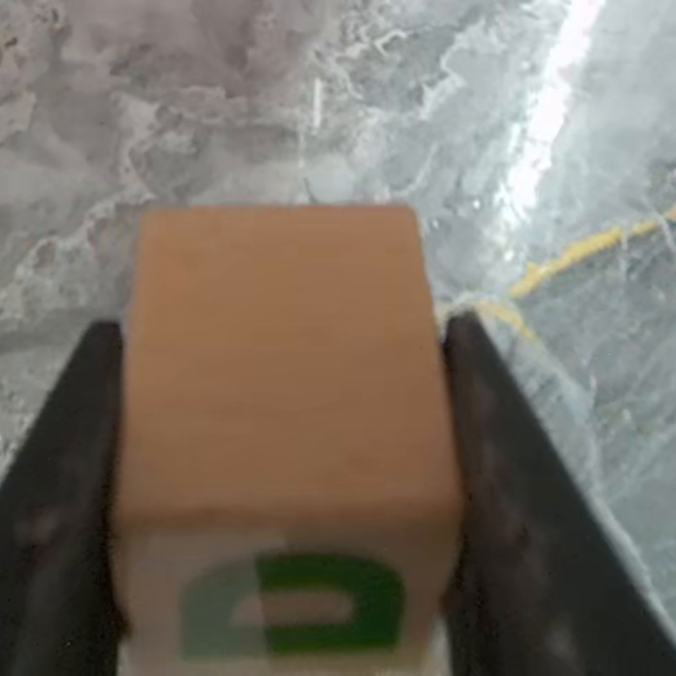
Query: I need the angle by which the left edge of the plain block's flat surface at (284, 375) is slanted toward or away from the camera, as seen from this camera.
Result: 0°
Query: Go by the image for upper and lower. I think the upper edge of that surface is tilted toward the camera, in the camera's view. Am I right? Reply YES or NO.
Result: NO
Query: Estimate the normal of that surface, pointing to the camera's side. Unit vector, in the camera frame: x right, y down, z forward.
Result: [0.03, -0.67, -0.75]
